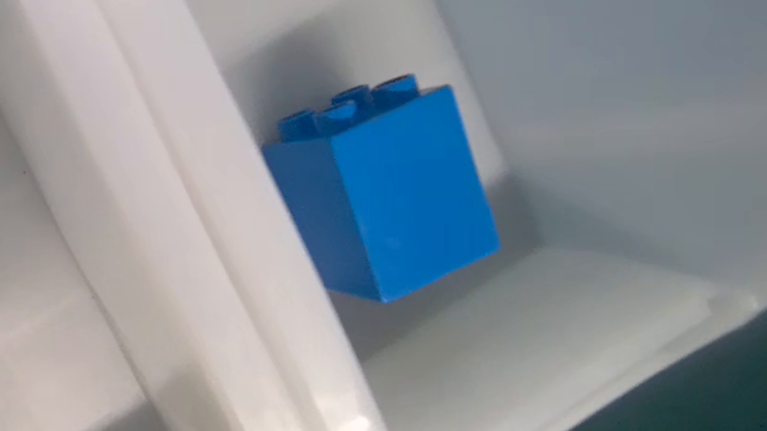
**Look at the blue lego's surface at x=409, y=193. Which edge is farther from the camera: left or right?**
Right.

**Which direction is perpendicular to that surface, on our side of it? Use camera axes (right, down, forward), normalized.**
(0.57, 0.07, -0.82)

